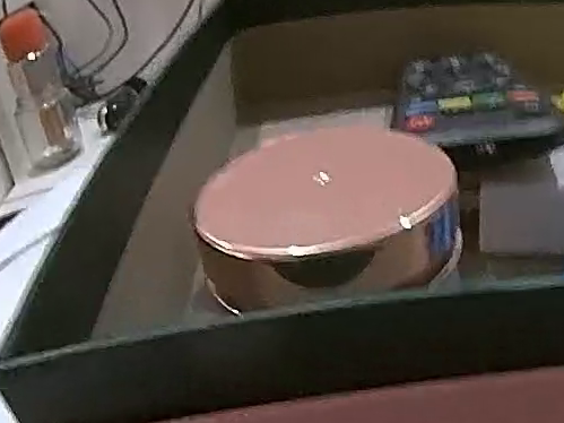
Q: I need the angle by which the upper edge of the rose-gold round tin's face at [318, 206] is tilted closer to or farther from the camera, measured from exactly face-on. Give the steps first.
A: Normal (right, down, forward): x=-0.18, y=-0.83, z=-0.53
Result: 58 deg farther from the camera
